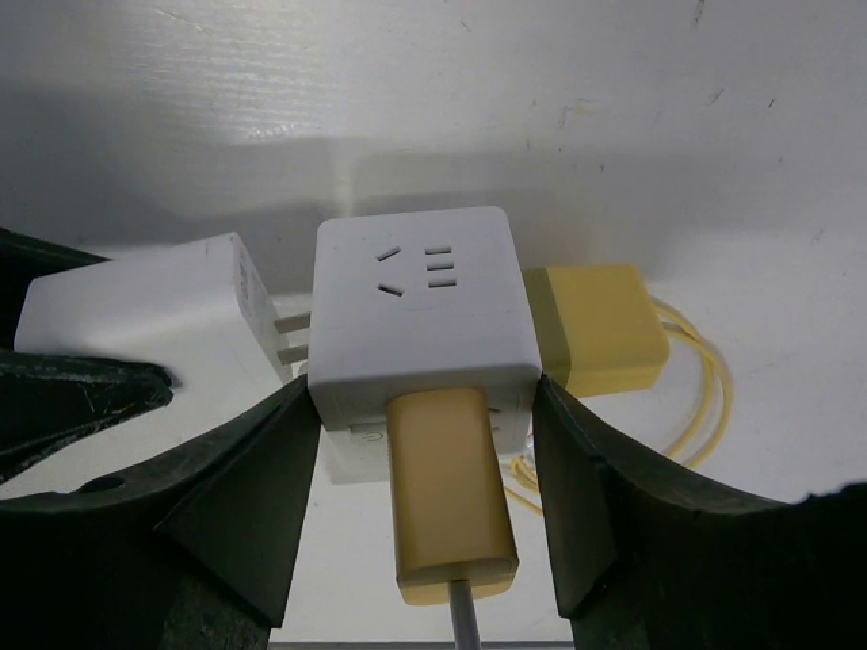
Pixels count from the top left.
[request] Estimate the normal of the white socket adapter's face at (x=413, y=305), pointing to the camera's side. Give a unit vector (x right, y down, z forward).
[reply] [-0.05, -0.57, -0.82]
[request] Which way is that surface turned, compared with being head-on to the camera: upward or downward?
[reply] Upward.
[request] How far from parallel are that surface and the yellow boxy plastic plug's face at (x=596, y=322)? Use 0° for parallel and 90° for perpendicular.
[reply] 2°.
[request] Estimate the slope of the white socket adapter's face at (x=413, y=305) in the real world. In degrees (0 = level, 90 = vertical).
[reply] 67°.
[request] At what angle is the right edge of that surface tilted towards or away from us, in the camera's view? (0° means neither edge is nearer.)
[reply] 5° towards us.
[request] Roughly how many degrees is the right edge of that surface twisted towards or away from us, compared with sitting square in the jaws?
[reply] 1° towards us.
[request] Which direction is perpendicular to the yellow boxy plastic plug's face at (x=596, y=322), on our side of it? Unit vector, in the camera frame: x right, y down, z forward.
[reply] [-0.05, -0.55, -0.84]
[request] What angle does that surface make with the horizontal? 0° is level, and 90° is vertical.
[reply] 65°.
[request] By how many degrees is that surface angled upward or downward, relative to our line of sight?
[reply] 34° upward.
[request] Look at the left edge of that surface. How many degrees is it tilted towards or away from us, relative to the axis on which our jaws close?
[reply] 1° away from us.
